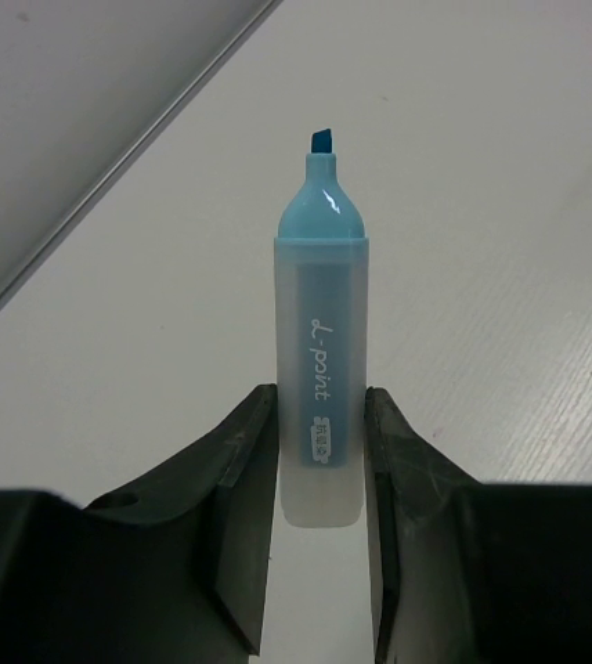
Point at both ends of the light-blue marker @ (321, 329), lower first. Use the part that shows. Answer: (322, 526) and (320, 130)
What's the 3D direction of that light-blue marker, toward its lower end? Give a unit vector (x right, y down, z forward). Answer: (0.02, 0.97, 0.25)
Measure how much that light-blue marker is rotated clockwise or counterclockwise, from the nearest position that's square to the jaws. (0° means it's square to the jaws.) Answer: 1 degree clockwise
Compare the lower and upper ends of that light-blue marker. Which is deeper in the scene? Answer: The lower end
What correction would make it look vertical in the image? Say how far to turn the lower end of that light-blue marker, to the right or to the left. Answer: 0 degrees
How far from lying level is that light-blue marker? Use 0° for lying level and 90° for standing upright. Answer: 39 degrees
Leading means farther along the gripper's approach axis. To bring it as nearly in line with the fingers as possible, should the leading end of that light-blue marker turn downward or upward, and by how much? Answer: Turn it 55 degrees downward
